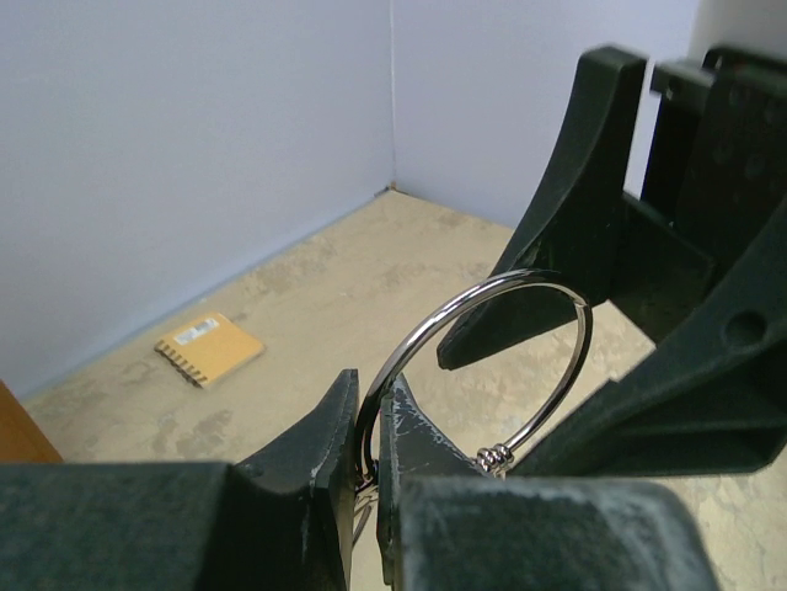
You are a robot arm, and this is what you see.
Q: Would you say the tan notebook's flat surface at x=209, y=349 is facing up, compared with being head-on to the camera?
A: Yes.
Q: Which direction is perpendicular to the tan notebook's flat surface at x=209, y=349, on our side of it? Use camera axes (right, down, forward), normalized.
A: (0.02, -0.80, -0.60)
